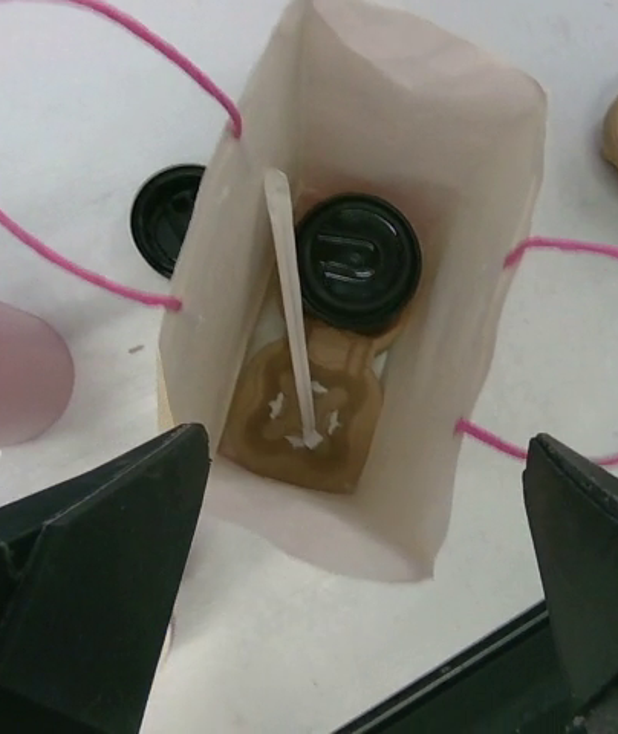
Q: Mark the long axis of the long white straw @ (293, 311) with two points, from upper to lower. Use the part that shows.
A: (274, 168) and (311, 447)
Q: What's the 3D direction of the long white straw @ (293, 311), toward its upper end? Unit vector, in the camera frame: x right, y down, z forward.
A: x=-0.08, y=-0.68, z=-0.73
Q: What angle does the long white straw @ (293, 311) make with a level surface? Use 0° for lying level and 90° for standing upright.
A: 50 degrees
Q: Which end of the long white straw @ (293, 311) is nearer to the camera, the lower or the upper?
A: upper
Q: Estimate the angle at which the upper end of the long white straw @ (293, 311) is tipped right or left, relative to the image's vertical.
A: 8 degrees left
